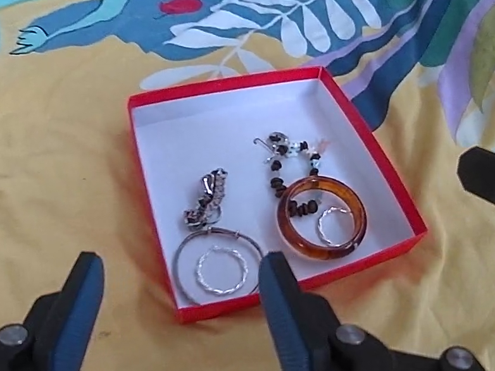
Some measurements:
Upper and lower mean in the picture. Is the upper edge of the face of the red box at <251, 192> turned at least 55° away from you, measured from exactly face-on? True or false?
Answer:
false
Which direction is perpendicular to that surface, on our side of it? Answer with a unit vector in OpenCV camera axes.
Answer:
(0.10, -0.57, -0.81)
